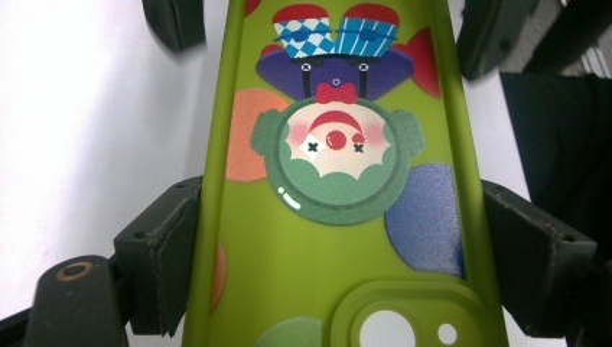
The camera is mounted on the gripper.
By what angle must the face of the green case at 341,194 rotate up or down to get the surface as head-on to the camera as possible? turn it down by 16 degrees
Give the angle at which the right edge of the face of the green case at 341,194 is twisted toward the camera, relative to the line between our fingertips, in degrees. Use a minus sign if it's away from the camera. 3
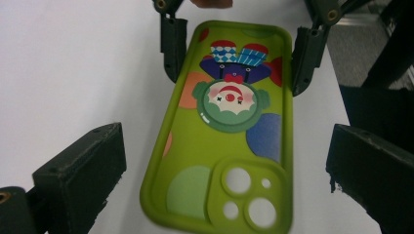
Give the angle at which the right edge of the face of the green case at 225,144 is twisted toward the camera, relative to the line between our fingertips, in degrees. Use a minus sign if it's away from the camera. 5
